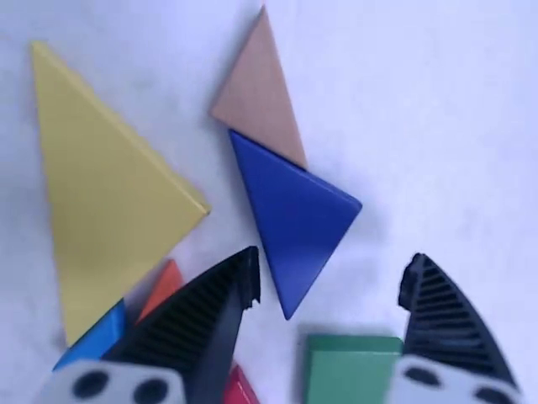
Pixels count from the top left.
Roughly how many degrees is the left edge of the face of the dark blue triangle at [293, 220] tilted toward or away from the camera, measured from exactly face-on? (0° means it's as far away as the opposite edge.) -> 5 deg toward
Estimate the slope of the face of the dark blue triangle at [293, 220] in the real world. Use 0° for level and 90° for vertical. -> 1 deg
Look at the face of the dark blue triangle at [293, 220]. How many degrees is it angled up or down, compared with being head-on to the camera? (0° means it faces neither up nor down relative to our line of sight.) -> 17 deg down
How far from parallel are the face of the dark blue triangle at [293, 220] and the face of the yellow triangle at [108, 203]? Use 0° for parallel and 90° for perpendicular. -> 4 deg
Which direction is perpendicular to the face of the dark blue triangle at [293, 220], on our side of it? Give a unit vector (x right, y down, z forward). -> (0.02, 0.25, -0.97)
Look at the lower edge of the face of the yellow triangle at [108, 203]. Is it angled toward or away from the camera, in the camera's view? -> Away
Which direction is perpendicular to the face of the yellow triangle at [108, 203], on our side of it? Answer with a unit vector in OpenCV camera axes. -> (-0.02, 0.30, -0.95)
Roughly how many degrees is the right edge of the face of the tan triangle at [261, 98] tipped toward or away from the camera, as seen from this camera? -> 2 deg away
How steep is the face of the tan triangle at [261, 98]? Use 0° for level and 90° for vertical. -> 2 deg
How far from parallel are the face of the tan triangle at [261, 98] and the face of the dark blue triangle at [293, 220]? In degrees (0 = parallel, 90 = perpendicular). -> 3 deg
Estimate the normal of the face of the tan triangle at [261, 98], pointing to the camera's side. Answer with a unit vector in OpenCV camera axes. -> (0.05, 0.28, -0.96)
